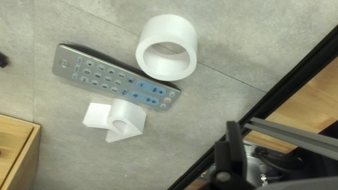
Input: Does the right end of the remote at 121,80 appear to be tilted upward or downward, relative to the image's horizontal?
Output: downward
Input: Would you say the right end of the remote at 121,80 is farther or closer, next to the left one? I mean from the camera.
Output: farther
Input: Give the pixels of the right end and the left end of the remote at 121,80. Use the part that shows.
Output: 176,103 and 54,53
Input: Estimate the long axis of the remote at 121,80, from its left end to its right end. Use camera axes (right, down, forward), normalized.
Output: [0.88, 0.37, 0.31]
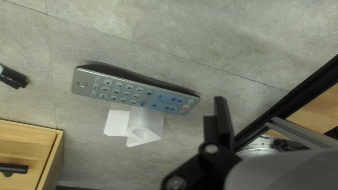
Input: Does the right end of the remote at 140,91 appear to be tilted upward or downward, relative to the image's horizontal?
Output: downward
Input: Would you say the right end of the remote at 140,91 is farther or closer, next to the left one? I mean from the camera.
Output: farther
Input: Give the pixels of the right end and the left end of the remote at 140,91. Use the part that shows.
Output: 198,106 and 73,74
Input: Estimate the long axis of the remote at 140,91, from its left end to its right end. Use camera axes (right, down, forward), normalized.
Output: [0.92, 0.25, 0.30]
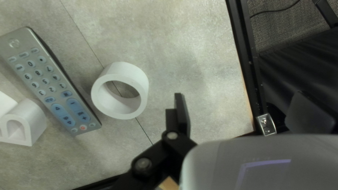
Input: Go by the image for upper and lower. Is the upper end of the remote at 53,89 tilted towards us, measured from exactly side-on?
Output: yes
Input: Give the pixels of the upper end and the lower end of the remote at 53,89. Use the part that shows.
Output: 8,33 and 90,135
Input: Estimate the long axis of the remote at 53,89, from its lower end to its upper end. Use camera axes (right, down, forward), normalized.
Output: [-0.31, -0.78, -0.54]
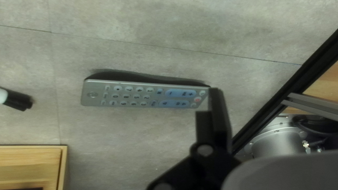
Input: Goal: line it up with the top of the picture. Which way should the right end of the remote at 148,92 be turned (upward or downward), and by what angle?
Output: turn it upward by 5 deg
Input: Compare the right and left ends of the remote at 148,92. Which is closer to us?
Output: the left end
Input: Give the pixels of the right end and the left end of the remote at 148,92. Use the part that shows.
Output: 209,97 and 81,87
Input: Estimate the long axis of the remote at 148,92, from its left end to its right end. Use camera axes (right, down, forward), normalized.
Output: [0.93, 0.08, 0.37]
